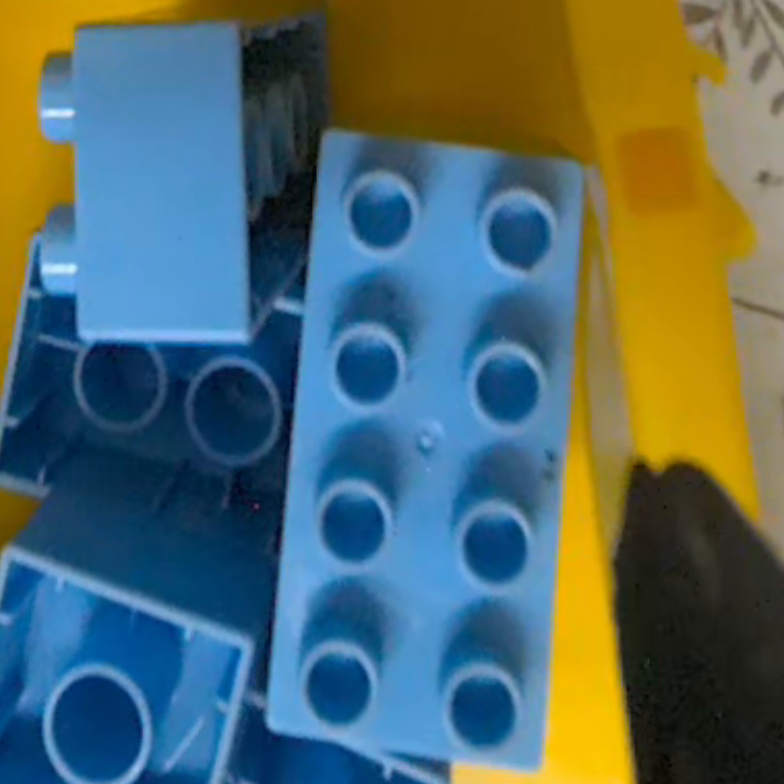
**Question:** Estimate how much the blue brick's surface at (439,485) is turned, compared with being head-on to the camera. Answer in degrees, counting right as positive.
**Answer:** 0

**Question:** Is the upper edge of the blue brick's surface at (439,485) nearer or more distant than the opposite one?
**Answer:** nearer

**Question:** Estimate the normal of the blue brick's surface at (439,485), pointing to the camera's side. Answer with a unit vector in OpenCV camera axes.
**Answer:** x=-0.02, y=0.22, z=-0.97

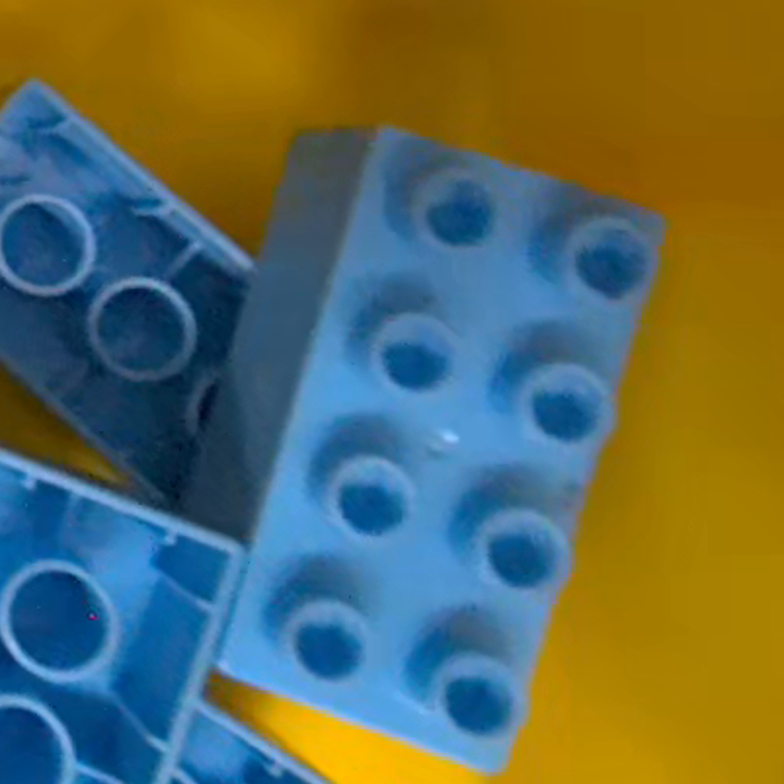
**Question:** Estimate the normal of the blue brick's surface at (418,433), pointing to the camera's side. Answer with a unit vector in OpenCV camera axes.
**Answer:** x=0.44, y=0.12, z=-0.89

